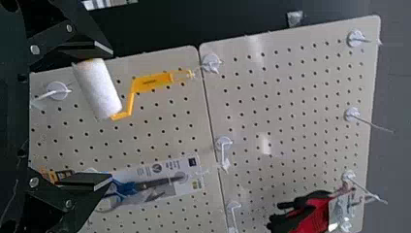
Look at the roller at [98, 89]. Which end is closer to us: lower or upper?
Upper.

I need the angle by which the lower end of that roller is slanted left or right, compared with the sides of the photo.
Right by 25°.

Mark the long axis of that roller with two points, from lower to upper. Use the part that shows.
[110, 116] and [85, 60]

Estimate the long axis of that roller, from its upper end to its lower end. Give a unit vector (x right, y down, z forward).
[0.20, 0.87, 0.45]

